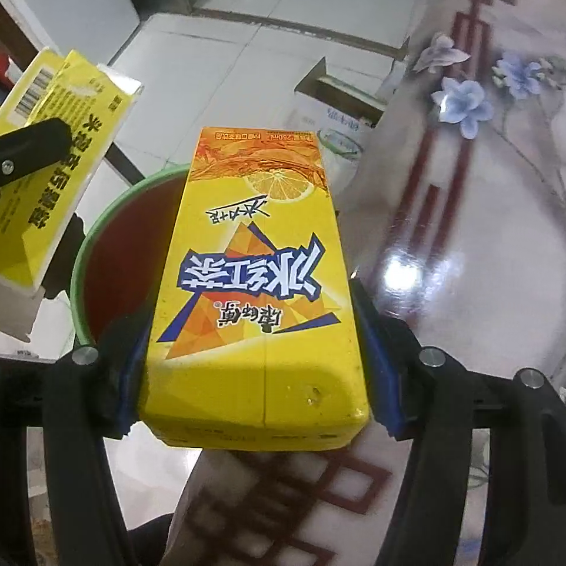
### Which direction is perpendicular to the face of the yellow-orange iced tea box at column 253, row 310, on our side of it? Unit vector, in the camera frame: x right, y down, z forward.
(0.09, -0.61, -0.79)

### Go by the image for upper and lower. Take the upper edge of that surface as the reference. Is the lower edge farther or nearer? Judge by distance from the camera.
Nearer

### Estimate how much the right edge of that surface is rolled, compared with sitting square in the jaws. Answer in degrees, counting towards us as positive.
-2

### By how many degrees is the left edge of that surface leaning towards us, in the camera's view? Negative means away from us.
2

